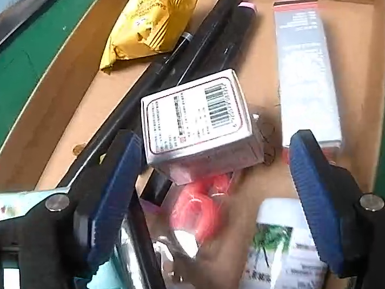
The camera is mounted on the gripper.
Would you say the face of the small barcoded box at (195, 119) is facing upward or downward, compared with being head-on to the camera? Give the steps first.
Normal (right, down, forward): x=-0.33, y=-0.30, z=-0.89
Result: up

